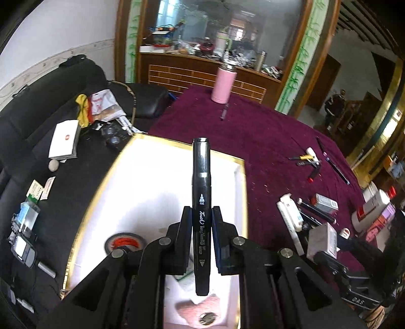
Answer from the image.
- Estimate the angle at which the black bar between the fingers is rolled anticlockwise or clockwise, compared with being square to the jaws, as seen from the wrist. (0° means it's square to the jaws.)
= 1° anticlockwise
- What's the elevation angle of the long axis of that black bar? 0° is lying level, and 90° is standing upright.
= 39°
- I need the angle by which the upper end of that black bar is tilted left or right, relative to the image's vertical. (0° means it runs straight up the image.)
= 0°
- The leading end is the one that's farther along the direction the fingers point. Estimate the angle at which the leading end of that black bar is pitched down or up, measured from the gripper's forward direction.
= 73° up
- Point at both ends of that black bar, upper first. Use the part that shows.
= (201,137) and (202,295)
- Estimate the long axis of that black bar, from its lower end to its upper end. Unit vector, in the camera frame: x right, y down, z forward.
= [0.00, -1.00, 0.07]
